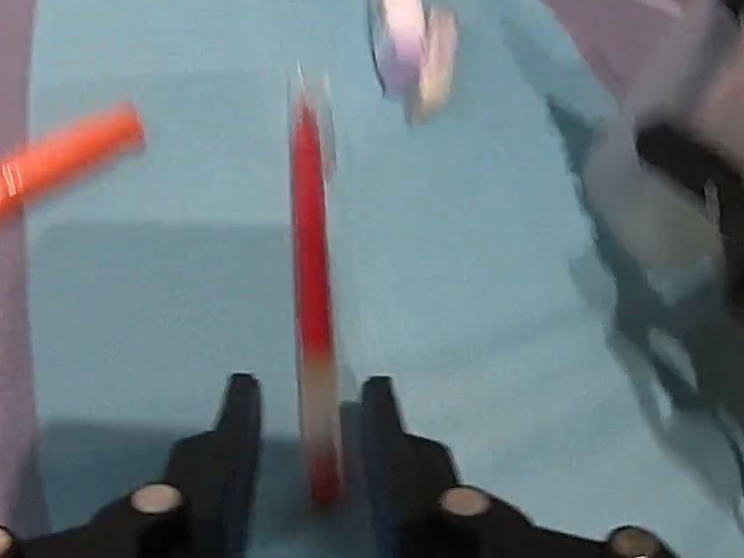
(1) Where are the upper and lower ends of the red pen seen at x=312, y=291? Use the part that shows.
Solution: x=303, y=72 and x=322, y=510
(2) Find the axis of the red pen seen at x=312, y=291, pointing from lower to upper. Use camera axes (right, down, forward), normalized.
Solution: [-0.09, -0.90, 0.43]
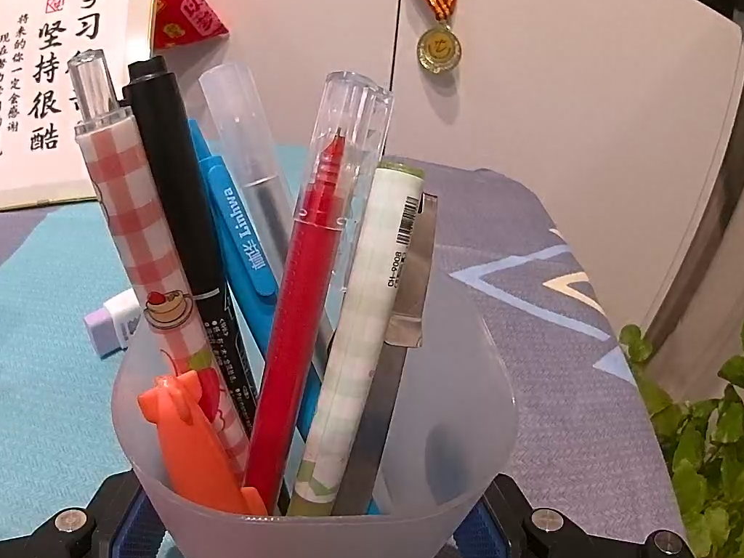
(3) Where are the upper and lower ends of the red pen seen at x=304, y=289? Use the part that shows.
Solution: x=354, y=73 and x=256, y=506
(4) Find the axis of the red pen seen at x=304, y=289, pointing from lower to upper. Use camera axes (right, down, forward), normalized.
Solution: [0.24, -0.97, -0.08]
